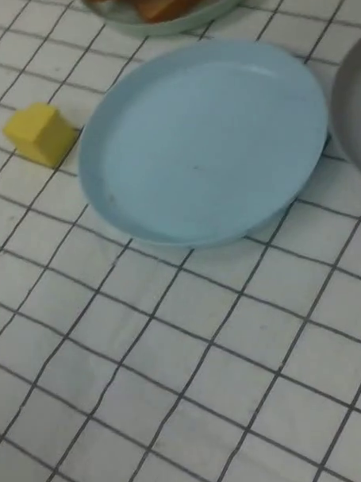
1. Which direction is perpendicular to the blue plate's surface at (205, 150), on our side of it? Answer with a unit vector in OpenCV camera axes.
(-0.27, -0.49, -0.83)
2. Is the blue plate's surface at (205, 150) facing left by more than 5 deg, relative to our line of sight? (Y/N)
Y
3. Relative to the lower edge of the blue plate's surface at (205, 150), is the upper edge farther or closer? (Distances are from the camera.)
Farther
